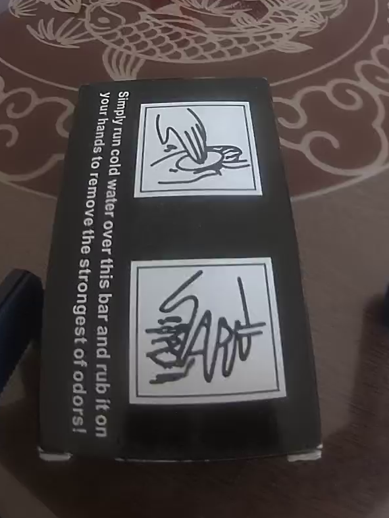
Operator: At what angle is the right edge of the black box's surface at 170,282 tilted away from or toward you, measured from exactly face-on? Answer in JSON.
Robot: {"direction": "toward", "degrees": 4}
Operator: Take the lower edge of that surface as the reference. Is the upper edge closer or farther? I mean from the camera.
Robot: Farther.
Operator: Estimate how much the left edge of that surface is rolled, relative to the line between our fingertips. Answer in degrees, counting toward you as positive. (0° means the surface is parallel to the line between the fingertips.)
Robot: 1
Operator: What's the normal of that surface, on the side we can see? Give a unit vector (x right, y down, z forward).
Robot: (-0.02, -0.36, -0.93)
